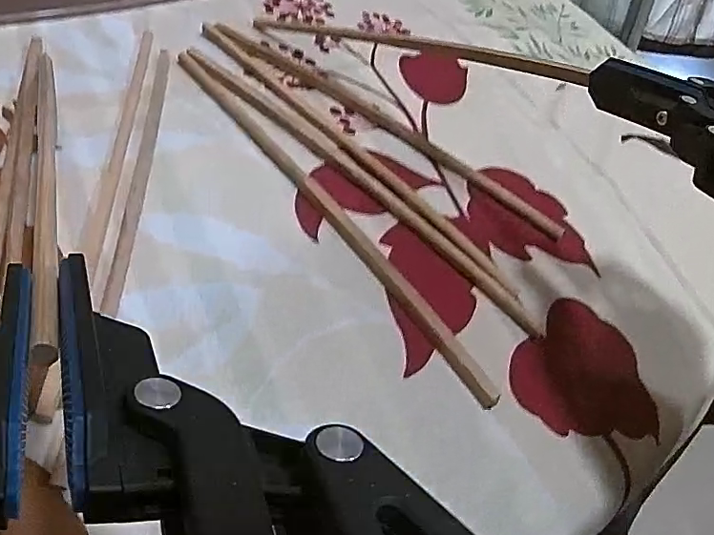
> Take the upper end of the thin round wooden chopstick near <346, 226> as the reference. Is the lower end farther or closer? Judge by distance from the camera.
Closer.
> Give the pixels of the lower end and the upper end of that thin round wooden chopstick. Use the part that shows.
<494, 405> and <179, 57>
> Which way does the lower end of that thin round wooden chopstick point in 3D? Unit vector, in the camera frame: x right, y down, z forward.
(0.64, 0.70, -0.32)
